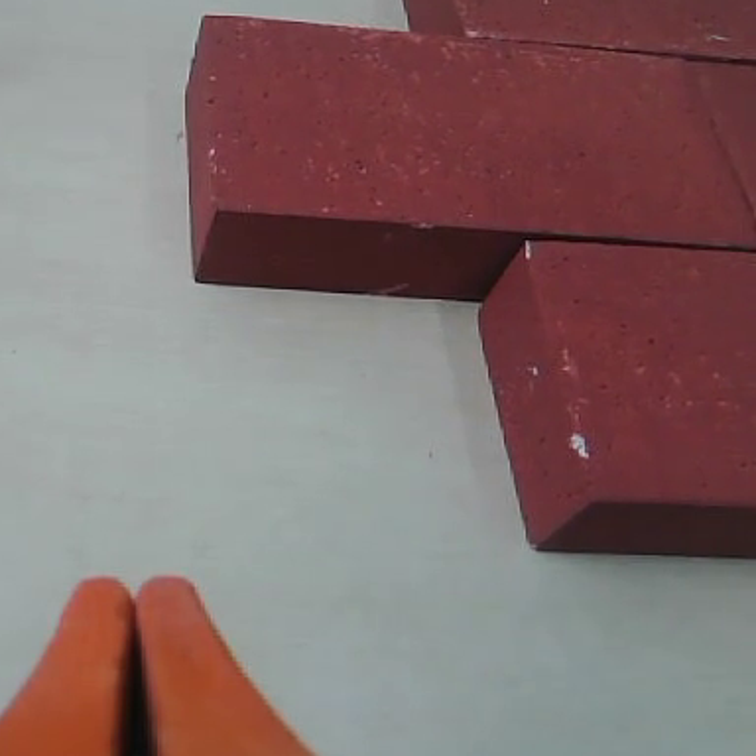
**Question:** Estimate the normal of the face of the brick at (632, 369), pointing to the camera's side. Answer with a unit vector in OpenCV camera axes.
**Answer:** [0.32, -0.52, -0.79]

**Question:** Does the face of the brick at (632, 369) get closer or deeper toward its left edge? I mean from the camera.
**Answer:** Closer.

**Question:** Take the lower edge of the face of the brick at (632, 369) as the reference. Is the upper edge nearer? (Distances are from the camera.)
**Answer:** No.

